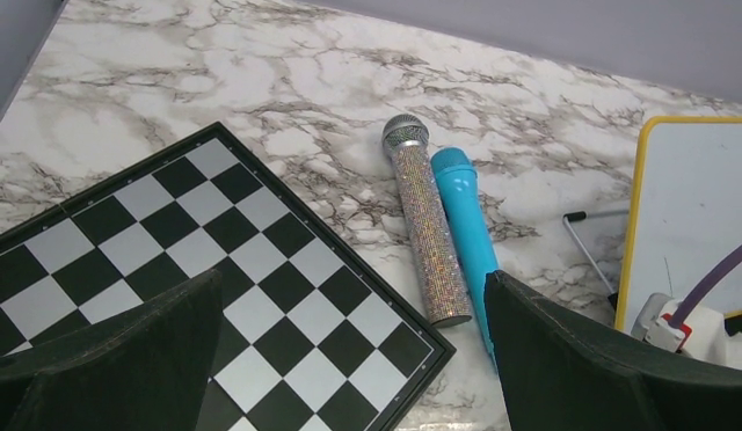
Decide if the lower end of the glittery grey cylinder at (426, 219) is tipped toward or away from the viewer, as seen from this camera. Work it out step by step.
Ends: lower (455, 324); upper (398, 115)
Axis, upper to lower (right, down, forward): [0.19, 0.87, -0.46]
Result: Toward
